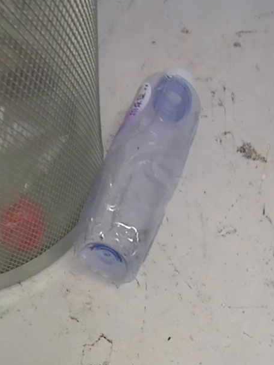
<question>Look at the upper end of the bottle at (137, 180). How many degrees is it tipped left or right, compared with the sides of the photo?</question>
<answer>23° right</answer>
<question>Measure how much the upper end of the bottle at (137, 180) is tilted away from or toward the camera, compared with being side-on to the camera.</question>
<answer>46° away</answer>
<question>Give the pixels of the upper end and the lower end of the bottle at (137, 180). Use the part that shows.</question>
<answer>(185, 70) and (97, 274)</answer>
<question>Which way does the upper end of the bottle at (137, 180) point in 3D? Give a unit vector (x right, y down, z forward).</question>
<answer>x=0.33, y=-0.66, z=0.68</answer>
